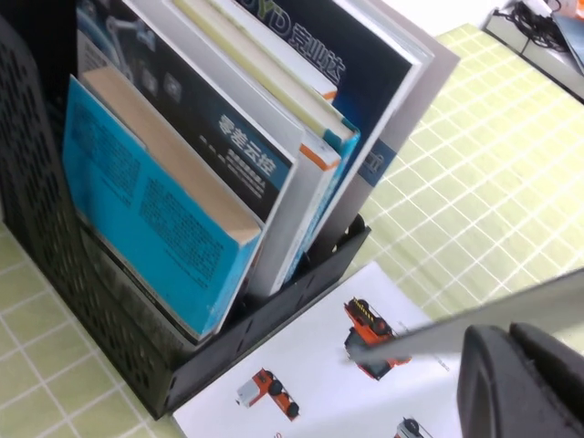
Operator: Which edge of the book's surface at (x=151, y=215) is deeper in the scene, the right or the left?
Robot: The left edge
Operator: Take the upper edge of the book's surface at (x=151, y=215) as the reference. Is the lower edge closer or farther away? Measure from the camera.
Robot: Farther away
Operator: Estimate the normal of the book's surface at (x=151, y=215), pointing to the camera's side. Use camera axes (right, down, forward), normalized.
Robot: [-0.64, 0.36, -0.68]
